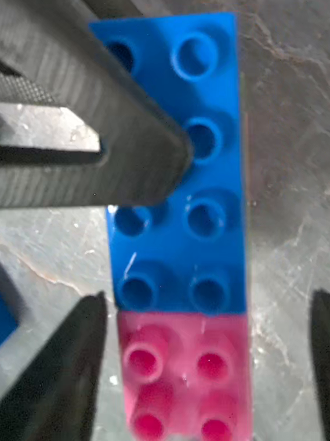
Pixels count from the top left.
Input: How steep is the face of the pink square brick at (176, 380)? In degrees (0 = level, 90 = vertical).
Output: 5 degrees.
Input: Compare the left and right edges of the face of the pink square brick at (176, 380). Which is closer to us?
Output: The right edge.
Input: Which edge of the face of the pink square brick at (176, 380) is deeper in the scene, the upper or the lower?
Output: The lower edge.
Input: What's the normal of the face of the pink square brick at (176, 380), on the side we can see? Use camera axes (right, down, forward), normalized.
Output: x=-0.21, y=0.39, z=-0.90
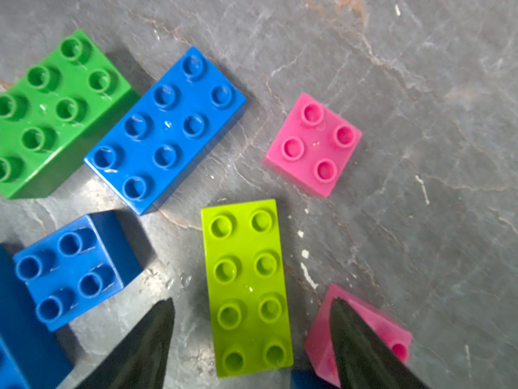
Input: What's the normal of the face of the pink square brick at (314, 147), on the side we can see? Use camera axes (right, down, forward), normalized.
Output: x=0.07, y=-0.01, z=-1.00
